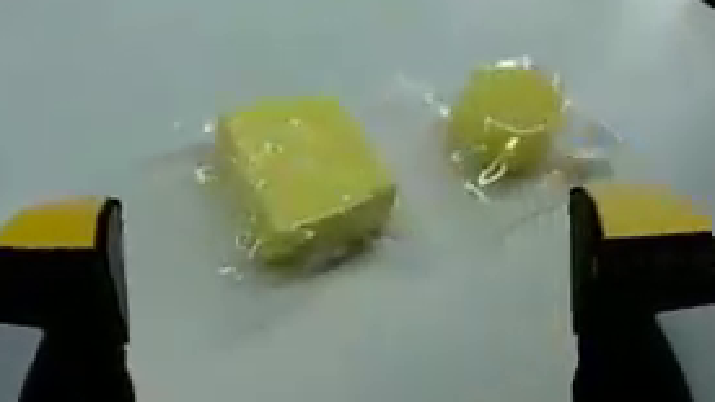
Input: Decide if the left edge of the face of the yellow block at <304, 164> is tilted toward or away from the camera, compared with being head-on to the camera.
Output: Toward the camera
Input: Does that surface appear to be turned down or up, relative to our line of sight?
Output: Up
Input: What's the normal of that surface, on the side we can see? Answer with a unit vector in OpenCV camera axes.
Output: [0.26, -0.63, -0.74]
